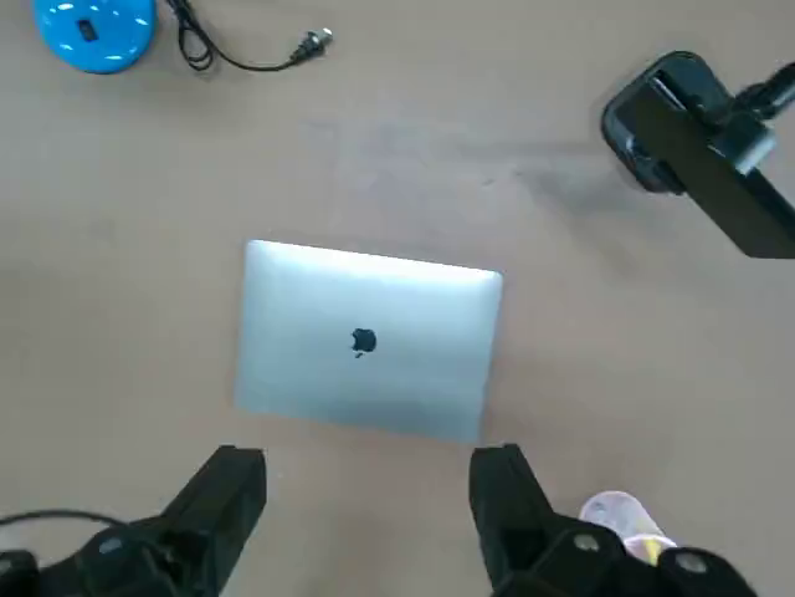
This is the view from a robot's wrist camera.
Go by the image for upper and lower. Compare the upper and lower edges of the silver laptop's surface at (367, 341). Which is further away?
lower

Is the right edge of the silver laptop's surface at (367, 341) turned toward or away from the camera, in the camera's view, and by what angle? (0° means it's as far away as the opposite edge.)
8° toward

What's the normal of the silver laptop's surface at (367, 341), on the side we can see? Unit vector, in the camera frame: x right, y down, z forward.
(-0.07, 0.13, -0.99)

